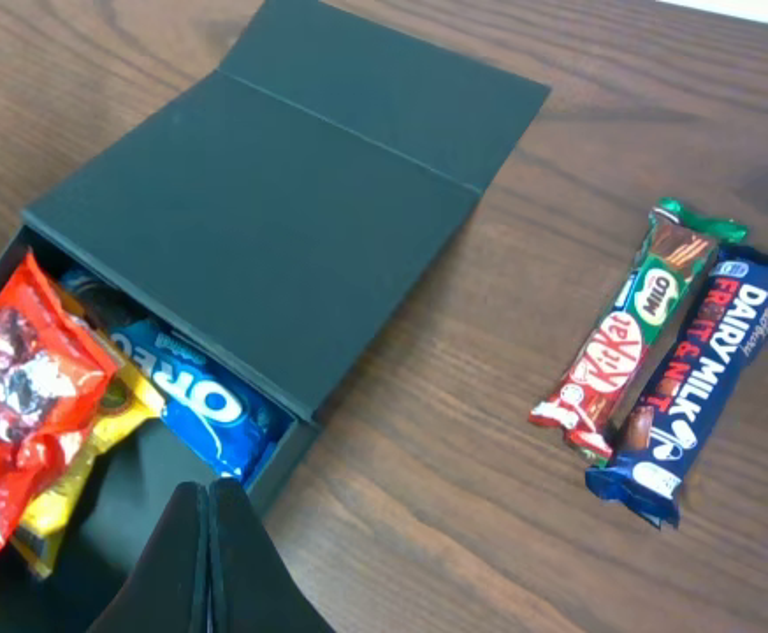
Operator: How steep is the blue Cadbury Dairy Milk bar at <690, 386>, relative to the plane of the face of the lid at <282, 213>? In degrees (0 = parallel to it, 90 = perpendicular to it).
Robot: 25 deg
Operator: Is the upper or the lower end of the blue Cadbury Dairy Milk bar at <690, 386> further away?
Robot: the upper end
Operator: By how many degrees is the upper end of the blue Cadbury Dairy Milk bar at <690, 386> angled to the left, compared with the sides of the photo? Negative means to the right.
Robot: -28
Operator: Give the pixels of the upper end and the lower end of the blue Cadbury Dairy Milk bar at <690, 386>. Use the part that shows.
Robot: <762, 250> and <625, 511>
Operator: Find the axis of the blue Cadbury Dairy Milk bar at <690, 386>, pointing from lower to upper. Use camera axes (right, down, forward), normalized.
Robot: x=0.47, y=-0.86, z=0.21
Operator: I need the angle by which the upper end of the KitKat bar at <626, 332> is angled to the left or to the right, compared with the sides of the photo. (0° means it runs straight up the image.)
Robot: 33 deg to the right
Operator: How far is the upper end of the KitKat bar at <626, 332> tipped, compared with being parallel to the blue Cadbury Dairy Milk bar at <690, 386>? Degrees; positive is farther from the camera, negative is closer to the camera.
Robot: 0
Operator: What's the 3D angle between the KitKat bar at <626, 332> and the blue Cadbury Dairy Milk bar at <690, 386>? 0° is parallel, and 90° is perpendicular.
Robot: 4 deg
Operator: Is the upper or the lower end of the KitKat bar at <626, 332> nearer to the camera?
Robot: the lower end
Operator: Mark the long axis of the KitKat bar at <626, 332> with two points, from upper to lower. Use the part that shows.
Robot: <707, 209> and <554, 442>
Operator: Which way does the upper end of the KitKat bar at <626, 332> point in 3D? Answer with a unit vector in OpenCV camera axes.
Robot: x=0.53, y=-0.82, z=0.19
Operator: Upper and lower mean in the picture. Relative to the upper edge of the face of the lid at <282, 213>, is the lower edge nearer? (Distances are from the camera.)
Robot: yes
